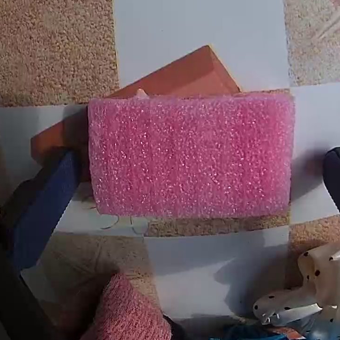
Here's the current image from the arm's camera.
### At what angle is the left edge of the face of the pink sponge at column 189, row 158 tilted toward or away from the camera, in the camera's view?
away by 3°

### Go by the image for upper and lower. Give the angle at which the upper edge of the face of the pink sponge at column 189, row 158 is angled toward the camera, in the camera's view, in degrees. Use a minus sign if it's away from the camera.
20

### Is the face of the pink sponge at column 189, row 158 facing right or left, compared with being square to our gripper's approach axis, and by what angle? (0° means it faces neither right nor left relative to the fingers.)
left by 2°

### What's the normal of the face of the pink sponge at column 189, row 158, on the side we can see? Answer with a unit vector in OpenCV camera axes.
x=-0.12, y=0.37, z=-0.92

